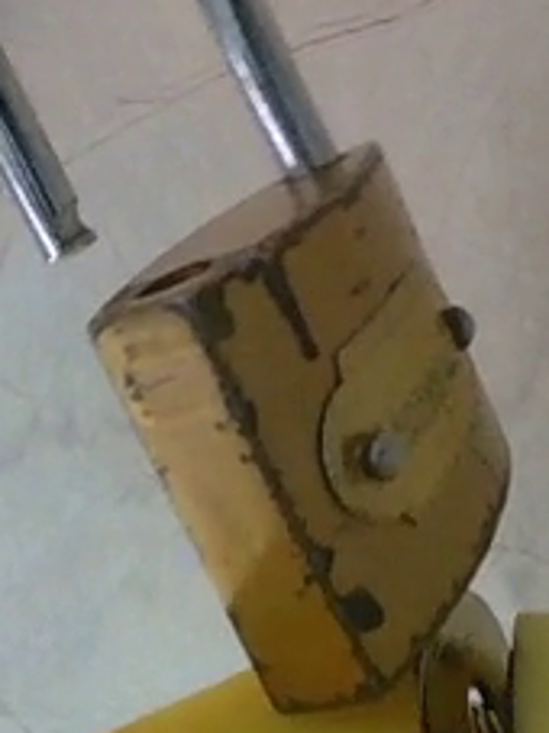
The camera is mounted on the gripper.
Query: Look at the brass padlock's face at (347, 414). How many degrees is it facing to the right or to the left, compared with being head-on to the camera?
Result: 48° right
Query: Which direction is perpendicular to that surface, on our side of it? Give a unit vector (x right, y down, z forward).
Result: x=0.70, y=-0.10, z=-0.71
